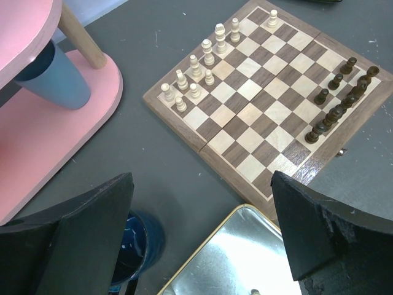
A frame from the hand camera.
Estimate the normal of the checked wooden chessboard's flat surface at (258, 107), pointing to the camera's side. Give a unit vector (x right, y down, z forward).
[-0.15, -0.31, -0.94]
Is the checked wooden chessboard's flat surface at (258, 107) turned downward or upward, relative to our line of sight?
Up.
